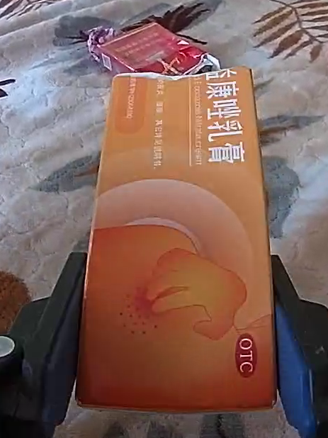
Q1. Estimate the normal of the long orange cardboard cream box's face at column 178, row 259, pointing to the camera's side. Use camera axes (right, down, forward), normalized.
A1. [-0.11, -0.40, -0.91]

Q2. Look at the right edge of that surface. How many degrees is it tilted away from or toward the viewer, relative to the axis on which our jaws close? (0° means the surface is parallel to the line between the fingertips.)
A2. 5 degrees toward.

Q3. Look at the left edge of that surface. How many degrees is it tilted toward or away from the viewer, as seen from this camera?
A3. 5 degrees away.

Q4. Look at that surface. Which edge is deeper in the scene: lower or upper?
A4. Upper.

